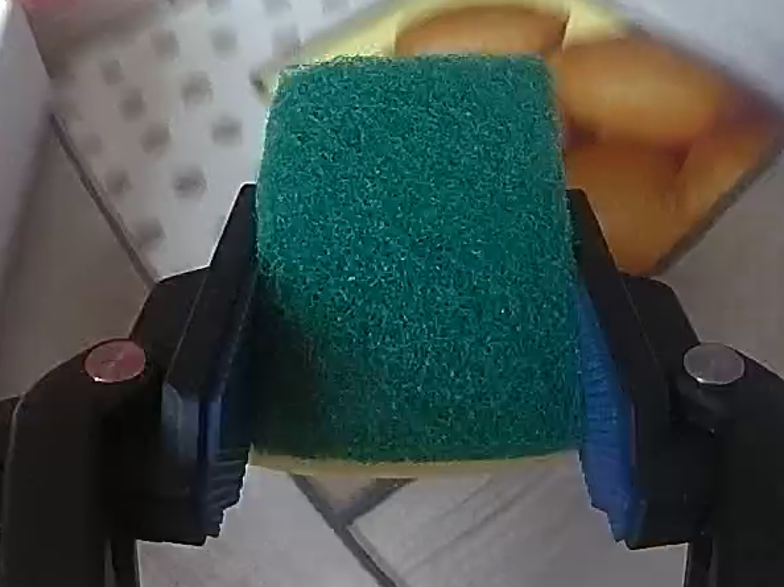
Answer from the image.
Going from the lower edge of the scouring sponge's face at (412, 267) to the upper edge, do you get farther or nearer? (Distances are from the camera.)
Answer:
farther
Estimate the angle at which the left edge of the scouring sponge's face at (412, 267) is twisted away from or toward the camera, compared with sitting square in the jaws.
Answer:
3 deg away from the camera
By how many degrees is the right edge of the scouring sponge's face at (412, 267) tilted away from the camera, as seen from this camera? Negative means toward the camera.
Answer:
-2
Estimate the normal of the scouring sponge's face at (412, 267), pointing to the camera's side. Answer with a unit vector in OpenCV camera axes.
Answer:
[-0.05, -0.31, -0.95]
